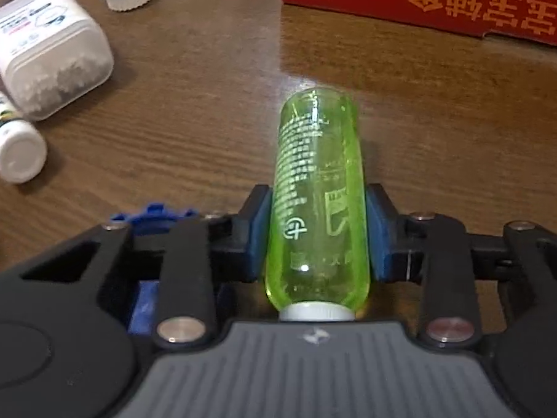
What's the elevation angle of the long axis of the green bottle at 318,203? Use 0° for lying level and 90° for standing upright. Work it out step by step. Ends: upper 316,86; lower 319,318
Axis, lower to upper (right, down, forward): [0.05, -0.84, 0.55]
Up: [-0.13, -0.56, -0.82]
Result: 1 deg
